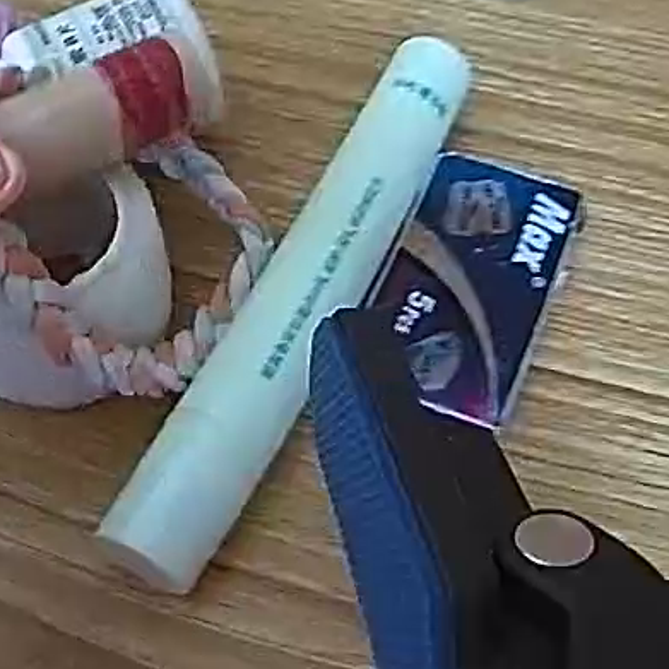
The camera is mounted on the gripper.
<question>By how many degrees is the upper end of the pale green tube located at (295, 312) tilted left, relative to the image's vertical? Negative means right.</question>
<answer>-31</answer>
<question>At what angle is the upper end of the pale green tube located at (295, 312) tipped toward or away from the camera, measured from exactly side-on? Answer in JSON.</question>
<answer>{"direction": "away", "degrees": 30}</answer>
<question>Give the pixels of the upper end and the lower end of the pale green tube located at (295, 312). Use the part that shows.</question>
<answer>(447, 42) and (130, 573)</answer>
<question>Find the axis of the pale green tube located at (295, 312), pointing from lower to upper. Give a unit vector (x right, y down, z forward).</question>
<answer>(0.43, -0.77, 0.47)</answer>
